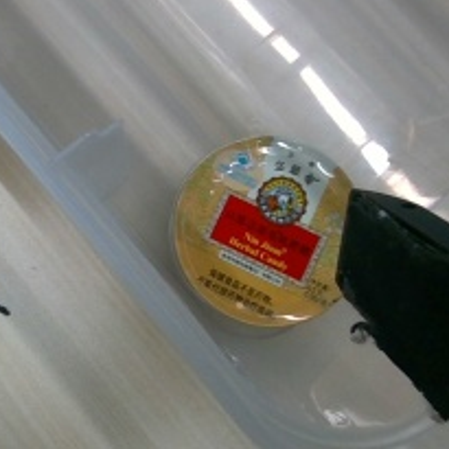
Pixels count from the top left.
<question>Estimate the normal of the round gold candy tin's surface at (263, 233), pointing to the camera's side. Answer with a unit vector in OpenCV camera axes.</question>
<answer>x=0.16, y=-0.02, z=-0.99</answer>
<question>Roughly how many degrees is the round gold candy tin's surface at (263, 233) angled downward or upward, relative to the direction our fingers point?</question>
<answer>upward by 23 degrees</answer>
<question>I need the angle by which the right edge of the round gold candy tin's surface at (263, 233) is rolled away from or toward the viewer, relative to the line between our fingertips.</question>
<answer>toward the viewer by 3 degrees</answer>
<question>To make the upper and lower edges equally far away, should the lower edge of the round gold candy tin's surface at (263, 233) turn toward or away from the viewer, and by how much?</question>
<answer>0 degrees</answer>
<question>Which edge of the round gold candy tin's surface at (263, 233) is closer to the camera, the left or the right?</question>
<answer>the left edge</answer>
